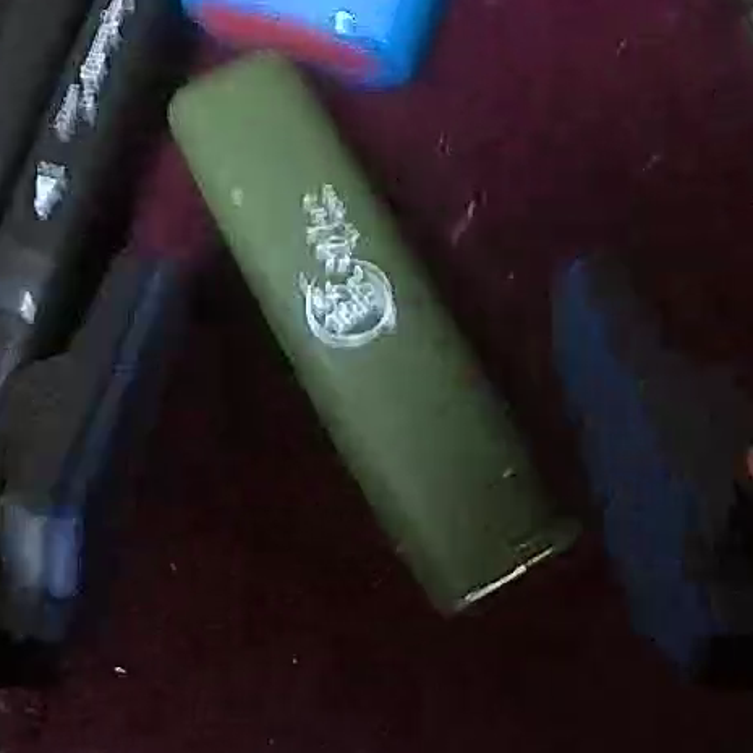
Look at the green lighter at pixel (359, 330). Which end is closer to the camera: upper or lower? lower
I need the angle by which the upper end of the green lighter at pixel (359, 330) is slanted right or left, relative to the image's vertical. left by 30°
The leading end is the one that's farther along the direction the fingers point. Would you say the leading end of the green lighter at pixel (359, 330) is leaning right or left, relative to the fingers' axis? left
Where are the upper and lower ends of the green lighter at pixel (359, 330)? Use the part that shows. (216, 70) and (509, 582)
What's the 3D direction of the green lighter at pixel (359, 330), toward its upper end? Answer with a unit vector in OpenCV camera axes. [-0.48, -0.85, 0.23]
